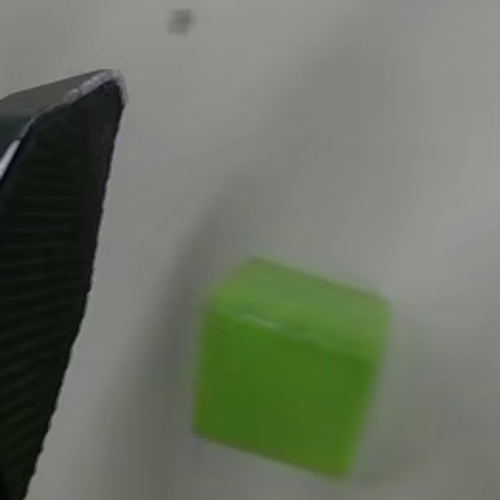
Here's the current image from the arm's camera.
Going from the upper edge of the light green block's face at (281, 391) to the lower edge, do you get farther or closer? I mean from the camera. Farther
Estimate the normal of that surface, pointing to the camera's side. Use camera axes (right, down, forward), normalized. x=-0.22, y=0.48, z=-0.85
